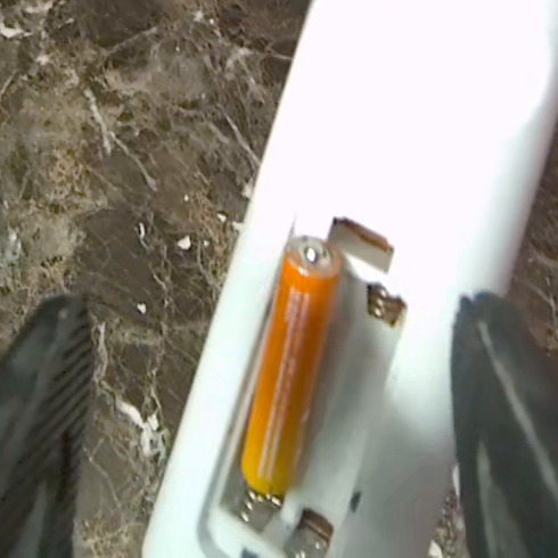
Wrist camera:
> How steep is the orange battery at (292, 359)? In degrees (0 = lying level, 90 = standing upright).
41 deg
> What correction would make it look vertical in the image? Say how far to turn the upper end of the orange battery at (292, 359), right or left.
turn it left by 12 deg
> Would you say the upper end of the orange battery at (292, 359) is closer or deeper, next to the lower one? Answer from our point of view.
closer
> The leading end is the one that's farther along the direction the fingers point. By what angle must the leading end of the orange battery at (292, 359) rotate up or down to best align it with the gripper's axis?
turn it down by 60 deg
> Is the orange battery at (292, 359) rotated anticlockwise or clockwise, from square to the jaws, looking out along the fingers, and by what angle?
clockwise by 16 deg
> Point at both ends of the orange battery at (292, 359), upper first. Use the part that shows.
(318, 239) and (262, 495)
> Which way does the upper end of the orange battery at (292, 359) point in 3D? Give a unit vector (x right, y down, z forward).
(0.24, -0.91, -0.35)
